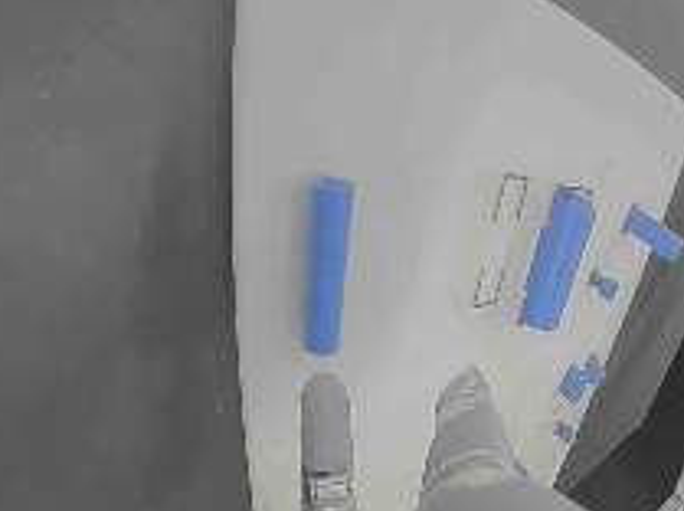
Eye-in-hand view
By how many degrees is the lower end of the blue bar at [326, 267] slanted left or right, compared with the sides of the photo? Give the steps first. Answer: Ends: lower [321, 355]; upper [333, 177]
Result: 4° left
